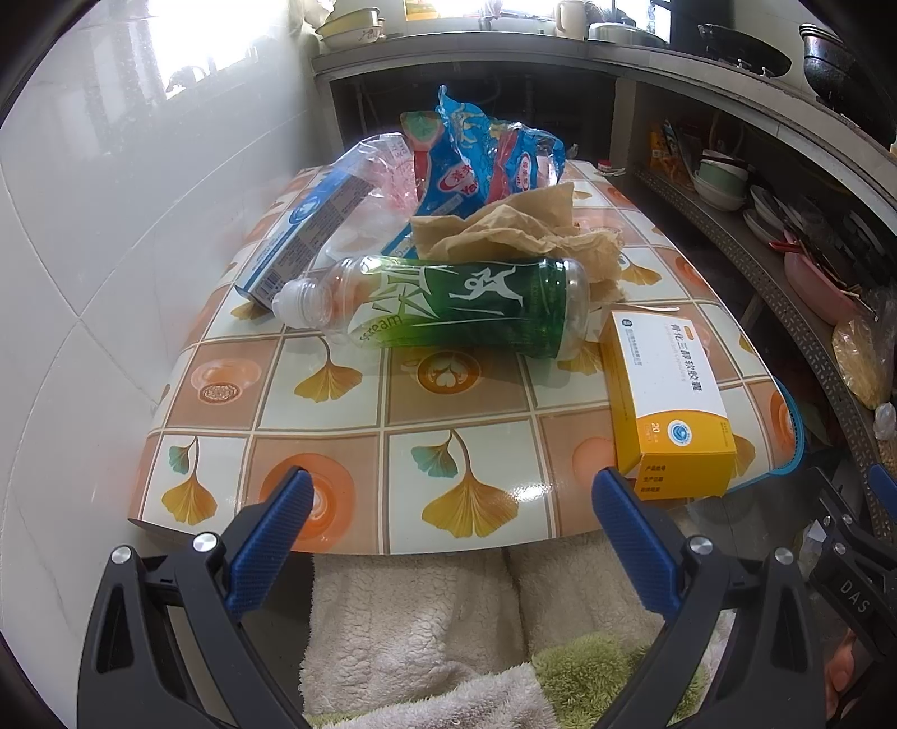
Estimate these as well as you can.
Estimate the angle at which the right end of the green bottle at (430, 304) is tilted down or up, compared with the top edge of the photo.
Down by 2°.
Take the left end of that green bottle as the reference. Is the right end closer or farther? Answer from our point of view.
Closer.
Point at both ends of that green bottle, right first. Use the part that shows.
(588, 314) and (272, 304)
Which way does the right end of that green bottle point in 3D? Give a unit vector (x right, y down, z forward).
[0.98, 0.07, -0.20]
